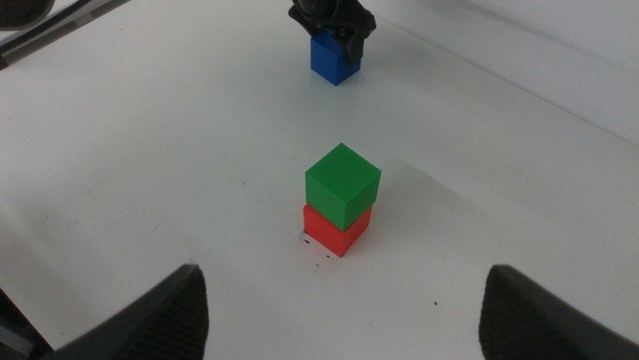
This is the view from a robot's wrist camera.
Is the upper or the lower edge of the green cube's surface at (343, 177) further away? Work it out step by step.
Normal (right, down, forward): [0.03, -0.54, -0.84]
Result: Upper.

